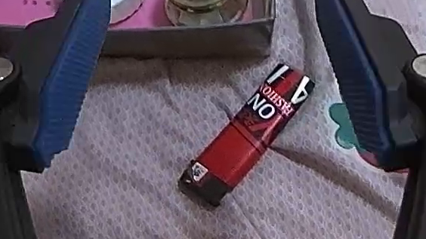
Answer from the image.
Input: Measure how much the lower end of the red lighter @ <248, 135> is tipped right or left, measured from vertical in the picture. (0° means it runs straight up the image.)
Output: 40° left
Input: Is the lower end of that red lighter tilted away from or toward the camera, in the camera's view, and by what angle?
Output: 9° toward
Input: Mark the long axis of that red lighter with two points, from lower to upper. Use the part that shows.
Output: <194, 197> and <300, 70>
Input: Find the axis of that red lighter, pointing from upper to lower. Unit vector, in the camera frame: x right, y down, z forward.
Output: x=-0.63, y=0.76, z=-0.14
